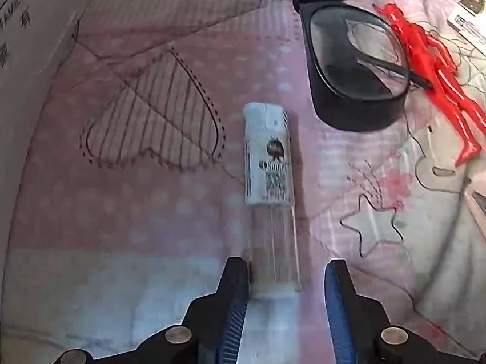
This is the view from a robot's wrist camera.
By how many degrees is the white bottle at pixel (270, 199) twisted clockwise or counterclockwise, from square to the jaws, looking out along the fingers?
5 deg CCW.

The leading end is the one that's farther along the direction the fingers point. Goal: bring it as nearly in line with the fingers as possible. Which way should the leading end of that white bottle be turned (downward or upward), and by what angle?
Turn it 52 deg down.

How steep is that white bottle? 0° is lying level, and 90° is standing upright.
2 deg.

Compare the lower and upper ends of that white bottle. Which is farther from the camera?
Upper.

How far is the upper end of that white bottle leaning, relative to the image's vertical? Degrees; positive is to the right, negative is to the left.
-3

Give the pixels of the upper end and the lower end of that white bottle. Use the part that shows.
(265, 102) and (276, 296)

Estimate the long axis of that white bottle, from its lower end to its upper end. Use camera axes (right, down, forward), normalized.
(-0.02, -0.93, 0.38)

